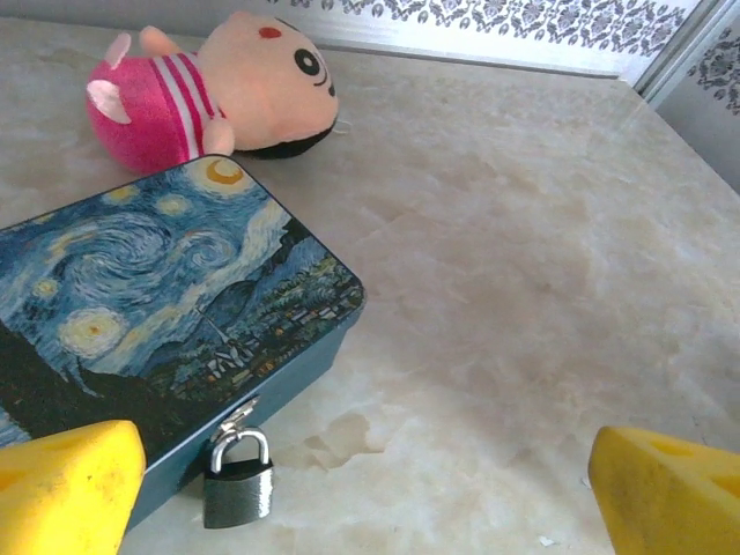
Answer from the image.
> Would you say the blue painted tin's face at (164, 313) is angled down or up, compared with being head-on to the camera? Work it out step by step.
Normal (right, down, forward): x=0.27, y=-0.58, z=-0.77
Result: Up.
